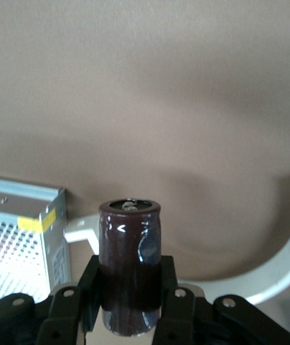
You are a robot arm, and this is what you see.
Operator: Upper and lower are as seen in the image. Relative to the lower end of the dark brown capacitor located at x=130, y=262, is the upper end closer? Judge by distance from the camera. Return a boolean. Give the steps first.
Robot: Ends: upper x=130, y=198; lower x=131, y=336
Axis, lower to upper (right, down, forward): (0.00, -0.99, -0.13)
Result: true
